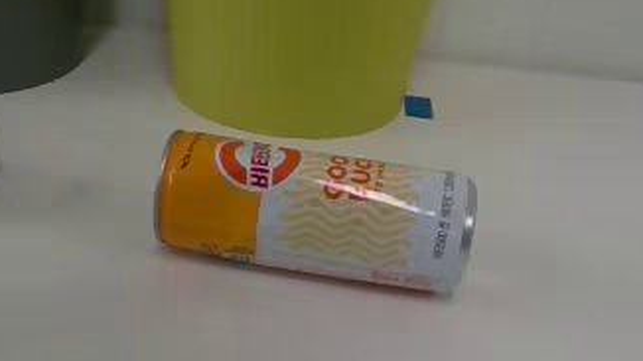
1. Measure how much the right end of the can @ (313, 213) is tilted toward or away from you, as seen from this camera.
4 degrees toward
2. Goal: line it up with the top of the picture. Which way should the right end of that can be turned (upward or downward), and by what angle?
turn it 12 degrees up
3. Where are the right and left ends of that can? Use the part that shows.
(471, 246) and (158, 181)
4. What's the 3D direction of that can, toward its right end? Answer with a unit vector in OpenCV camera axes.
[0.98, 0.20, -0.06]
